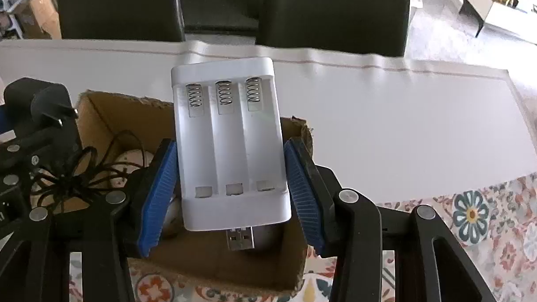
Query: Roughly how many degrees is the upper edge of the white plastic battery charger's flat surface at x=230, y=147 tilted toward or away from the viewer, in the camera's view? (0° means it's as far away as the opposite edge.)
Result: Away from the viewer by 1 degree
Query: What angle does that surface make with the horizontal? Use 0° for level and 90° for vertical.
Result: 26 degrees
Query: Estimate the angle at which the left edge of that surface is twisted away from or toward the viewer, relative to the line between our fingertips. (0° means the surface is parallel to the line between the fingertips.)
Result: Away from the viewer by 2 degrees
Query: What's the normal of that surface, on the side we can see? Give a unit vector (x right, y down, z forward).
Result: (0.10, 0.00, -0.99)
